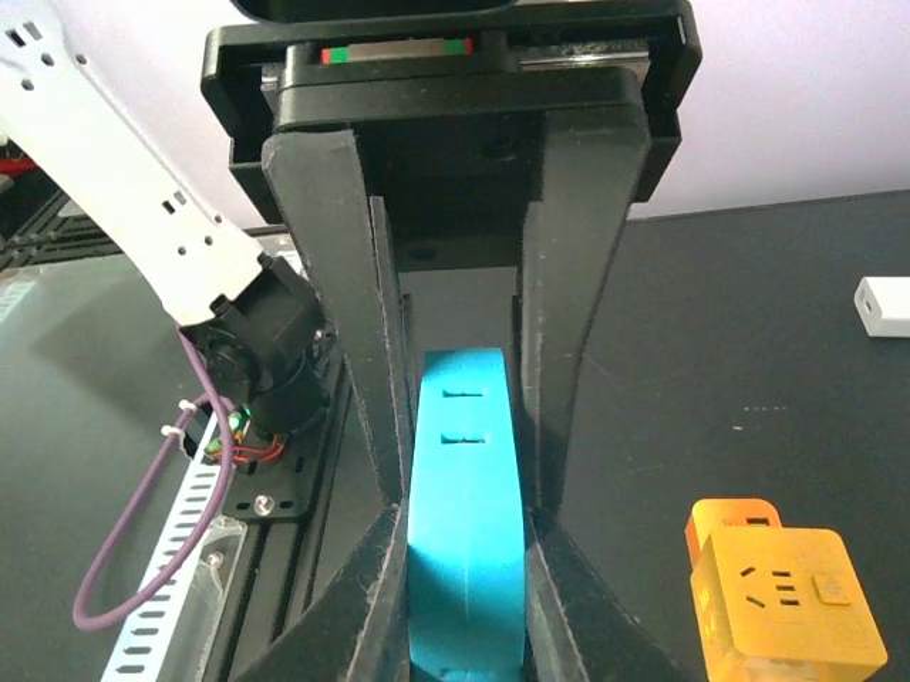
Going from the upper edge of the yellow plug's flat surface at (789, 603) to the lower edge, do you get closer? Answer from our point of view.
yes
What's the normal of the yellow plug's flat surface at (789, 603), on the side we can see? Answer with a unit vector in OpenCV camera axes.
x=-0.15, y=-0.69, z=-0.71
